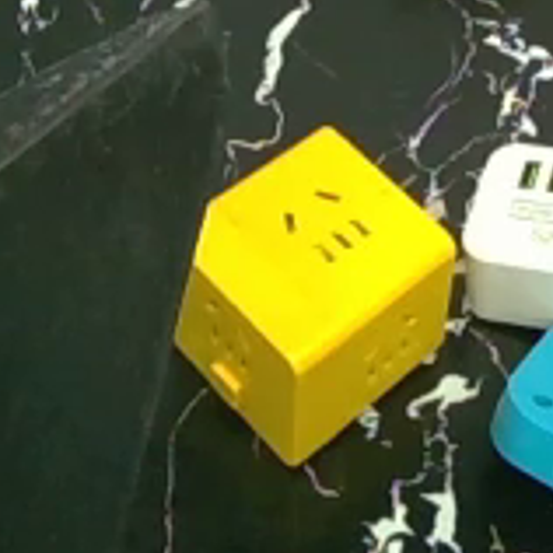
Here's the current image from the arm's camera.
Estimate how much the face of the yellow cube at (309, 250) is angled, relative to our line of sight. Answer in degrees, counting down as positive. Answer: -33
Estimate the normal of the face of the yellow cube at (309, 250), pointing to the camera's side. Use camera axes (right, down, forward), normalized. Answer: x=0.00, y=-0.54, z=-0.84
